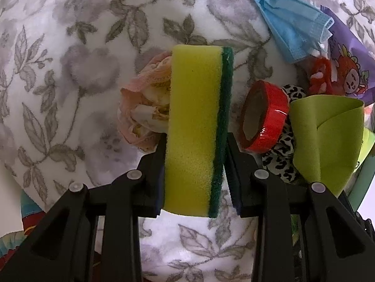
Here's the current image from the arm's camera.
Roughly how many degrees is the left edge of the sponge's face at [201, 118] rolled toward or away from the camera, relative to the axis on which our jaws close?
Away from the camera by 7°.

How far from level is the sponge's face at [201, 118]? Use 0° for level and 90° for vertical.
12°.

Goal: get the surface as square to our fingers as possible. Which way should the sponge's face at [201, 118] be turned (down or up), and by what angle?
Turn it down by 19°.

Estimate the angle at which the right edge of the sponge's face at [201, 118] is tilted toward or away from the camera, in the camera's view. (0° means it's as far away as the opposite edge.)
Toward the camera by 4°.

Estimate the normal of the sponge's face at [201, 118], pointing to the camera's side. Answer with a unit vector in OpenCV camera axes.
(-0.14, 0.21, -0.97)

